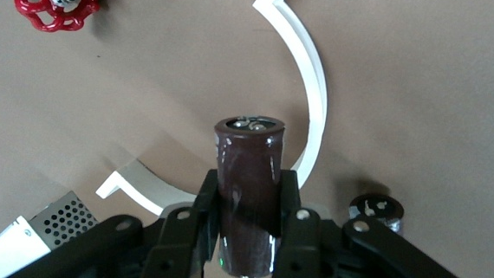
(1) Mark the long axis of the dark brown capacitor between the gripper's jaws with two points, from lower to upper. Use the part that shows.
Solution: (x=246, y=277) and (x=252, y=116)
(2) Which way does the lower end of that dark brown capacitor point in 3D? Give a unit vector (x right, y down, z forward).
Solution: x=-0.03, y=0.96, z=0.27
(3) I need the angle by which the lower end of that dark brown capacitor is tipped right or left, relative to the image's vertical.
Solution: Left by 2 degrees
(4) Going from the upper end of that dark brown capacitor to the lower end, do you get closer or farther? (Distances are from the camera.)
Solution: Farther
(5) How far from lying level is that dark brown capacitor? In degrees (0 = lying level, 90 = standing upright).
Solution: 10 degrees
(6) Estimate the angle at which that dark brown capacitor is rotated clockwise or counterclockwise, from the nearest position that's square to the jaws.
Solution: Clockwise by 4 degrees
